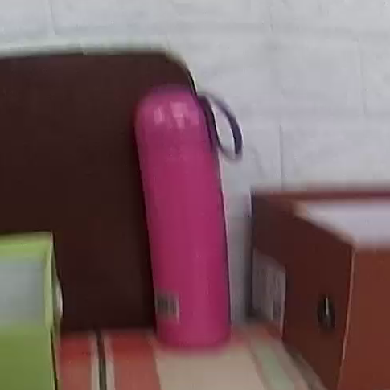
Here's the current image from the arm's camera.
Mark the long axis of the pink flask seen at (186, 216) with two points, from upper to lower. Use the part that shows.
(167, 86) and (195, 347)

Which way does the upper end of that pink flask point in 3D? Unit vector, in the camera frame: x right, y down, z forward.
x=-0.10, y=-0.99, z=-0.13

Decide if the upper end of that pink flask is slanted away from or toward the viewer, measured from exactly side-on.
Toward.

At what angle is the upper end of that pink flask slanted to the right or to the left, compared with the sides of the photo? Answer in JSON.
{"direction": "left", "degrees": 6}

